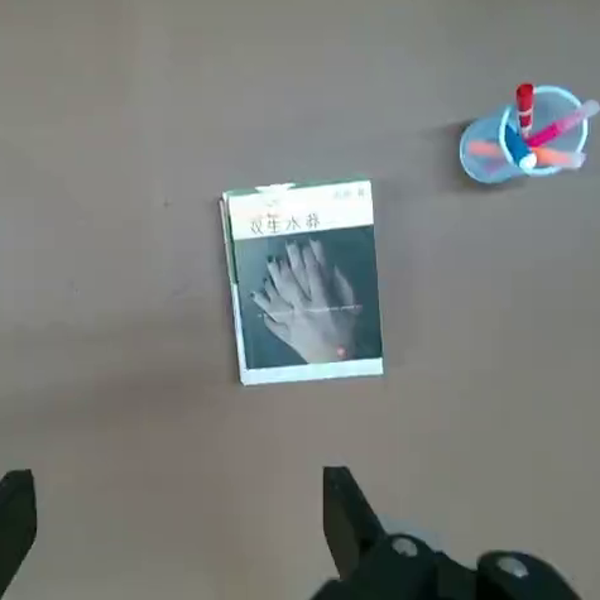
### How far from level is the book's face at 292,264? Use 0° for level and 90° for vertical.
5 degrees

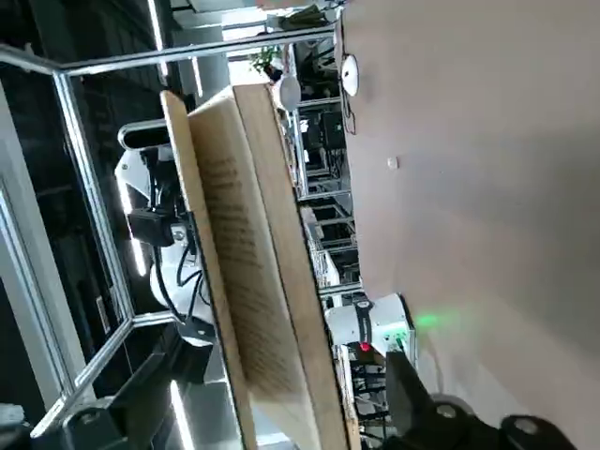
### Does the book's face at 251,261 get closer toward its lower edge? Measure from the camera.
no

